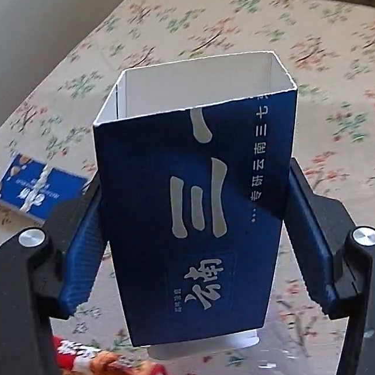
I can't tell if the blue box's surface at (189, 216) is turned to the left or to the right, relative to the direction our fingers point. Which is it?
right

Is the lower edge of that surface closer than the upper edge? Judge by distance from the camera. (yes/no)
no

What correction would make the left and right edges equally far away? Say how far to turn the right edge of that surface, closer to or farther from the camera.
turn it 10 degrees closer to the camera

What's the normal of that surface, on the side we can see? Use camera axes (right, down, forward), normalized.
x=0.13, y=0.51, z=-0.85

